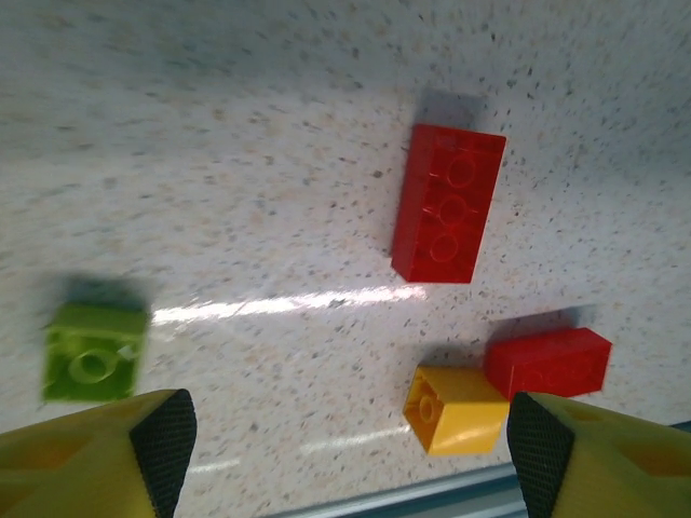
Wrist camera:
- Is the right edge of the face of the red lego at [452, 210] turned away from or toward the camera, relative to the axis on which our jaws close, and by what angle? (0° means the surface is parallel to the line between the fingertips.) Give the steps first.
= Normal (right, down, forward): [0.26, 0.35, -0.90]
Line between the fingertips: [1.00, 0.00, -0.02]
Result: away from the camera by 16 degrees
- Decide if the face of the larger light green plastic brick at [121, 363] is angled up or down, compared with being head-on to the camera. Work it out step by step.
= Normal (right, down, forward): [0.24, 0.30, -0.92]
Result: down
